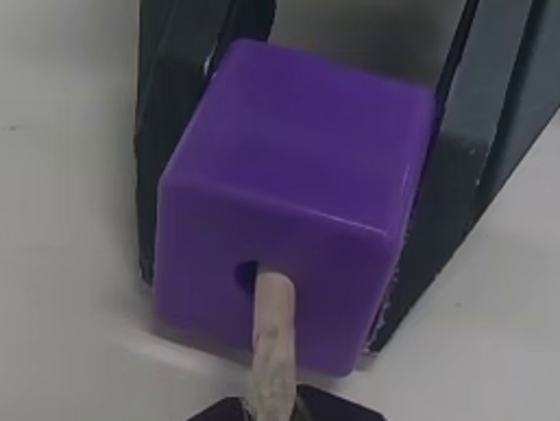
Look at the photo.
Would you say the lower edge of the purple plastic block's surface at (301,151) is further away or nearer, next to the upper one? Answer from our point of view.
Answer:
Nearer.
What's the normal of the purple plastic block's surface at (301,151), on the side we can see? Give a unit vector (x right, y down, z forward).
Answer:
(0.10, -0.66, -0.75)
